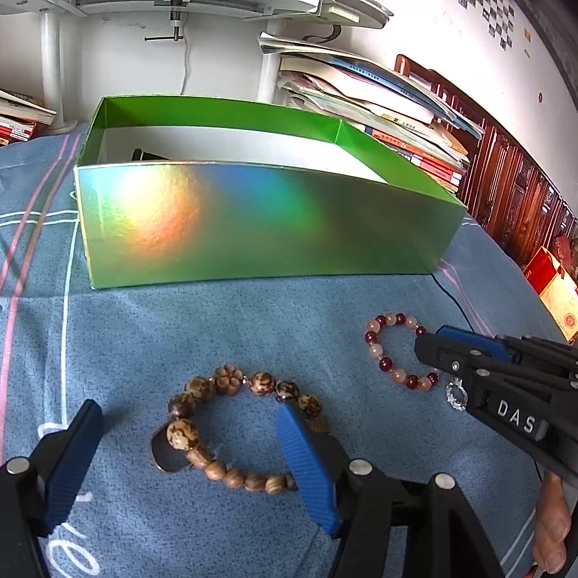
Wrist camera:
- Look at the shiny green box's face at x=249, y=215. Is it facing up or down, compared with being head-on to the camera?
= down
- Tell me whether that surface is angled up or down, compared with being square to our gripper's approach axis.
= down
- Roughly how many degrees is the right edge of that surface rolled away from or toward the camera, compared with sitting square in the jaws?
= 10 degrees away
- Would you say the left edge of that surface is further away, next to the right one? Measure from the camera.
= no
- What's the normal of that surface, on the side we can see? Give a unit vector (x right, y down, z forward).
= (0.37, 0.71, -0.60)
